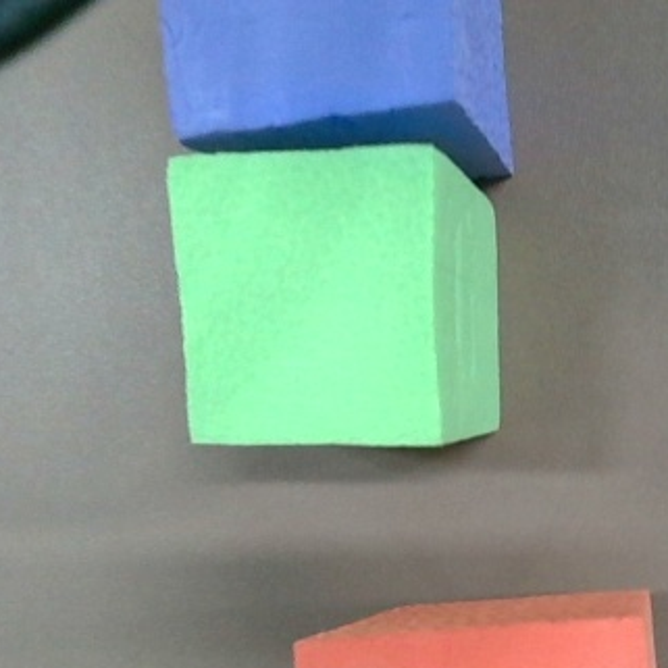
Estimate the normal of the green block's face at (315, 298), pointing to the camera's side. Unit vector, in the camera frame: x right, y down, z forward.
[-0.39, -0.06, -0.92]
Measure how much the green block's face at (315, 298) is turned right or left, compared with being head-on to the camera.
24 deg left
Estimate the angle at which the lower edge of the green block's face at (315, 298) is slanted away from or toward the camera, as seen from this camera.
6 deg toward
